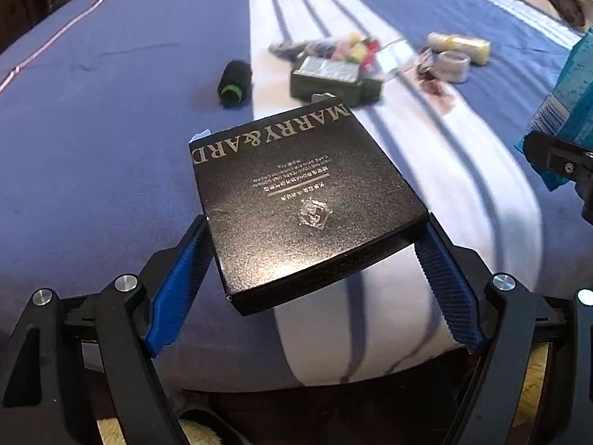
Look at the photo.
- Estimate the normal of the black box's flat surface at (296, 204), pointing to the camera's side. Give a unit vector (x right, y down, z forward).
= x=-0.08, y=-0.46, z=-0.88
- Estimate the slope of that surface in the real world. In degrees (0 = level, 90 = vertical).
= 8°
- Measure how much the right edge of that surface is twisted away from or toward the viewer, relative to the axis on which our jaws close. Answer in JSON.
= {"direction": "toward", "degrees": 2}
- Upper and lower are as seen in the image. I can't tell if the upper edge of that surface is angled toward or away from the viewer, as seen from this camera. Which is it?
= away
